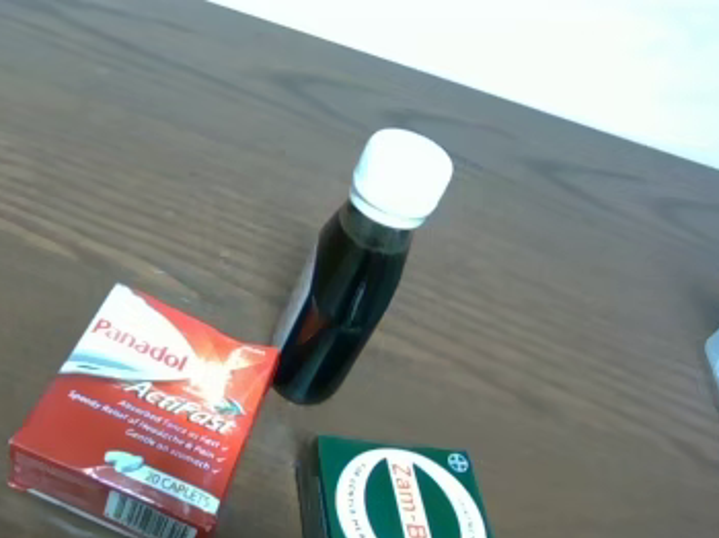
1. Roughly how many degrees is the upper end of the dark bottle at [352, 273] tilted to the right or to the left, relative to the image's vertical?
26° to the right
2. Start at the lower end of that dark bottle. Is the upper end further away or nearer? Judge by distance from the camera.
nearer
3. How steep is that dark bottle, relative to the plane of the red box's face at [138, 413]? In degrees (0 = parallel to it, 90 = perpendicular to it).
80°
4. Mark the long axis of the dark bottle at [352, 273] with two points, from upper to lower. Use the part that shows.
[419, 135] and [290, 400]
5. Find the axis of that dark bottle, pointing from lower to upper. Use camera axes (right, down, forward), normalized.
x=0.39, y=-0.81, z=-0.43
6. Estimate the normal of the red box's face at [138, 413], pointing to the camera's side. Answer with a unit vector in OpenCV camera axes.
x=0.37, y=-0.72, z=-0.59
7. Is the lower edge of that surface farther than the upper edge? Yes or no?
no
